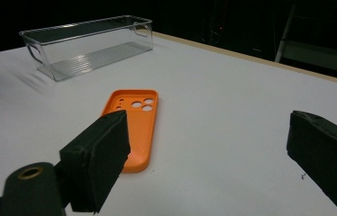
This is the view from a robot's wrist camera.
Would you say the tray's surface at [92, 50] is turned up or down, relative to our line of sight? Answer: Down.
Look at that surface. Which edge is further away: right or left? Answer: The right edge.
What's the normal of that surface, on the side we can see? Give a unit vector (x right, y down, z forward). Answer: x=0.75, y=0.48, z=-0.46
